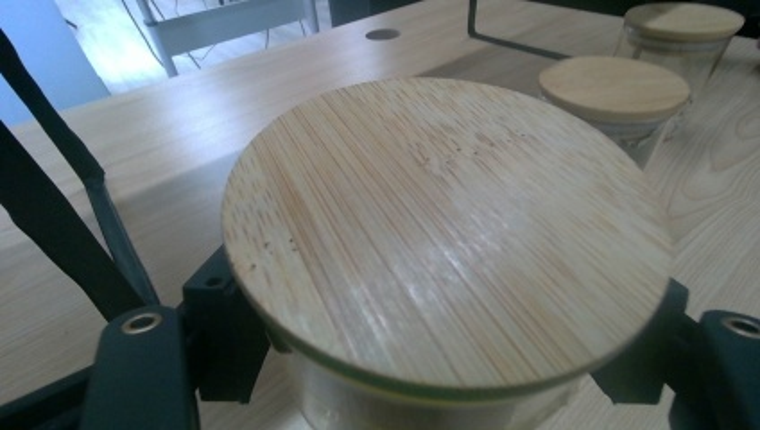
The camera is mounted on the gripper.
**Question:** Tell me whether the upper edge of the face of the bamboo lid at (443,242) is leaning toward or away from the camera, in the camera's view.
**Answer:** away

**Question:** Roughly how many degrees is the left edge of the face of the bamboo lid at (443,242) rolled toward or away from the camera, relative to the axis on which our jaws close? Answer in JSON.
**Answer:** {"direction": "away", "degrees": 1}

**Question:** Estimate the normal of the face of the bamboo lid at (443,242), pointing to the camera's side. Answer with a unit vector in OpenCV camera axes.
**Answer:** [-0.01, -0.69, -0.72]

